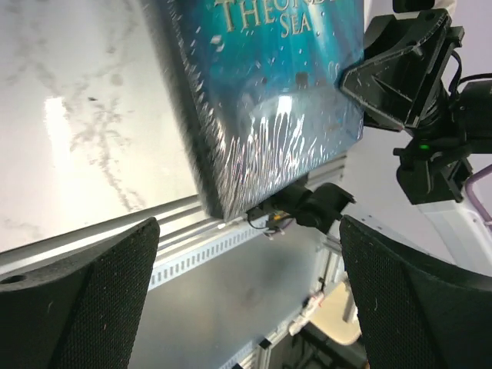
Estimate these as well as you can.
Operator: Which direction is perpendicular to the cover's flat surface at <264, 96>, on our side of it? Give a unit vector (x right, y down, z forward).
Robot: [0.62, 0.18, -0.76]
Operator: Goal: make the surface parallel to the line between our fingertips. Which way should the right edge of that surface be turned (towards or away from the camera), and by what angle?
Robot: Turn it towards the camera by 39°
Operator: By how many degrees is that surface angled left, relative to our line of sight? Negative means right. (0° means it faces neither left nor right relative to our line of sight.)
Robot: -42
